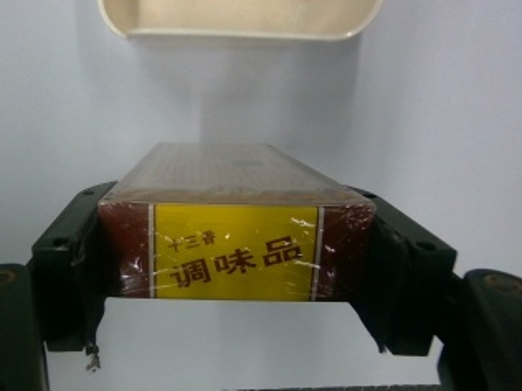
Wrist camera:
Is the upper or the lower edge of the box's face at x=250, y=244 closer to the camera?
The upper edge
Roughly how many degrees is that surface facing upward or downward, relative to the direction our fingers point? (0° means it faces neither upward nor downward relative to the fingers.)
Upward by 3°
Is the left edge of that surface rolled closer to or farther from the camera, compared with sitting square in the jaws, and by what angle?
Farther from the camera by 1°
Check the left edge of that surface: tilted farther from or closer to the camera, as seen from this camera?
Closer to the camera
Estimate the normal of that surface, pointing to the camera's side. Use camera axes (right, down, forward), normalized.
x=0.19, y=0.26, z=-0.95
